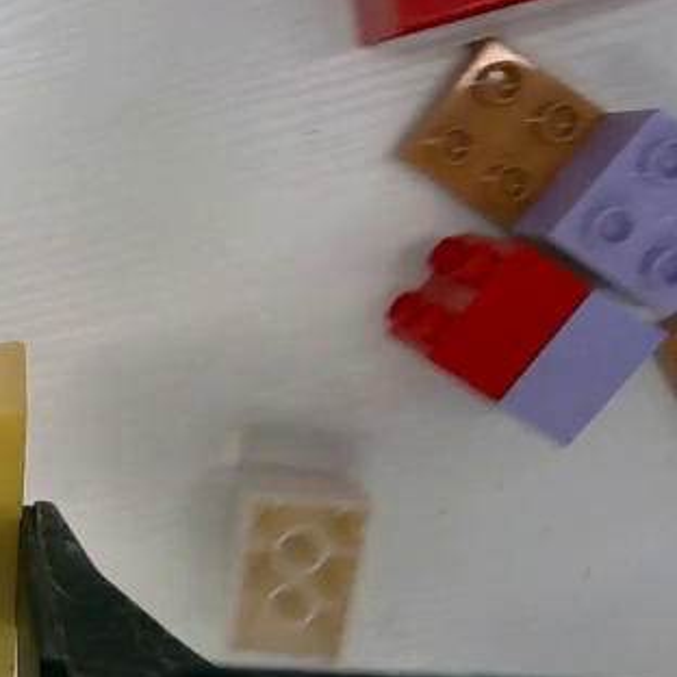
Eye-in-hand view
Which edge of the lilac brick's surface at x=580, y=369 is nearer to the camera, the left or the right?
Left
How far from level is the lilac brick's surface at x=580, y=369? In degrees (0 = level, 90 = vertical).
0°
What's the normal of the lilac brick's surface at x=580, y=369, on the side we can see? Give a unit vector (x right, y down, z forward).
(0.23, 0.20, -0.95)
